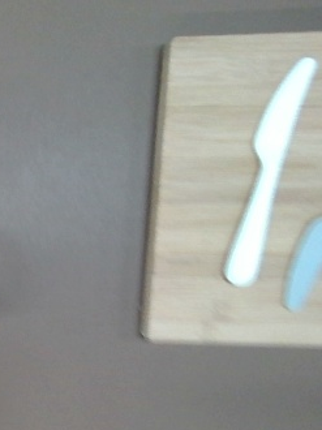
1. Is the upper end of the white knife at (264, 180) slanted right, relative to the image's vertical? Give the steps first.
Ends: upper (295, 58); lower (238, 286)
Result: Yes
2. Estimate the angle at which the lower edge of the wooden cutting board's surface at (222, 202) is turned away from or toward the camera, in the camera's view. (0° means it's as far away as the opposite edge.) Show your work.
Normal (right, down, forward): (0.34, -0.03, -0.94)
Result: Toward by 3°
